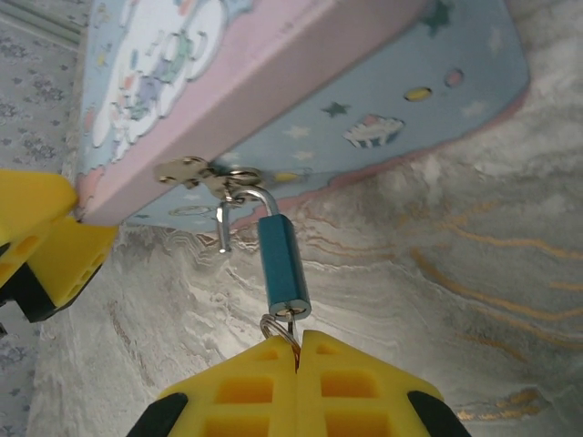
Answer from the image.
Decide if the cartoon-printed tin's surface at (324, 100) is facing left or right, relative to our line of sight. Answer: Right
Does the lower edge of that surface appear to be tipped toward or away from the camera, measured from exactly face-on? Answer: Away
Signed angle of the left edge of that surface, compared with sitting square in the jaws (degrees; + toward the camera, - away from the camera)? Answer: 6
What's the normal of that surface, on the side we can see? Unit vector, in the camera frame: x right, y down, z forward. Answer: [0.12, 0.96, -0.26]
